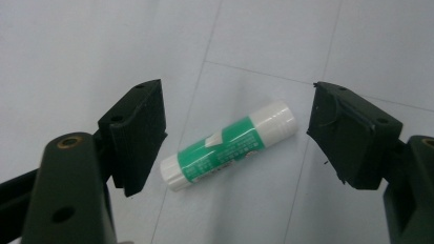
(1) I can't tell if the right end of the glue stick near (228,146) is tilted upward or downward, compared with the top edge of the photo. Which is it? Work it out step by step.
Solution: Ends: right (293,115); left (163,178)
Result: Up
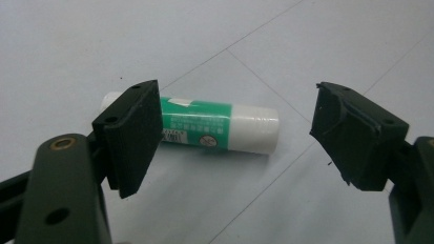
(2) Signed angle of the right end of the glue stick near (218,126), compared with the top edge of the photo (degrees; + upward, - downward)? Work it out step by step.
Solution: Ends: right (278,132); left (158,119)
Result: -6
